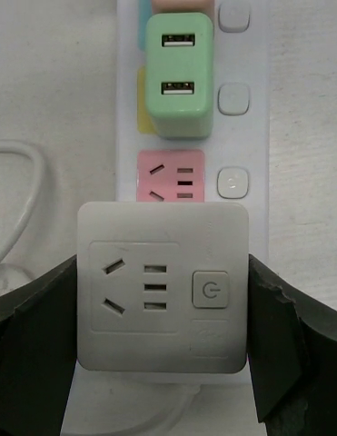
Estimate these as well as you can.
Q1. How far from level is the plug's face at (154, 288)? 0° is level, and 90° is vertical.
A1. 3 degrees

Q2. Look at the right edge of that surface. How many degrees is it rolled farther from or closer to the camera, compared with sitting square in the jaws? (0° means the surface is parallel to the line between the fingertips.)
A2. closer by 1 degree

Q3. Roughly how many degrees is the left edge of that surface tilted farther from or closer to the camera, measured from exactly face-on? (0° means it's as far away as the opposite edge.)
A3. farther by 5 degrees

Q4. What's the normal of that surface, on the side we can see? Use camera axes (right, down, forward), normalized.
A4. x=-0.05, y=0.06, z=-1.00

